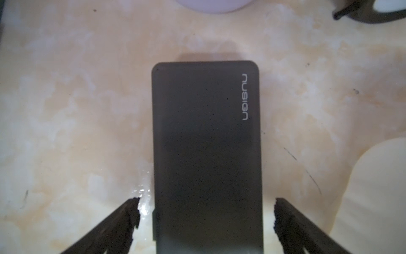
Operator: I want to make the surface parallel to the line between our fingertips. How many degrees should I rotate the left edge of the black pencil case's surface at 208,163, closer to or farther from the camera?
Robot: Turn it farther from the camera by 1 degree.
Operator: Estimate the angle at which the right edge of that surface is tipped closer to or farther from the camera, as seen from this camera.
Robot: Farther from the camera by 2 degrees.
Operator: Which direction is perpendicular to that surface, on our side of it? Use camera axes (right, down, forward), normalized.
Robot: (0.00, 0.01, -1.00)
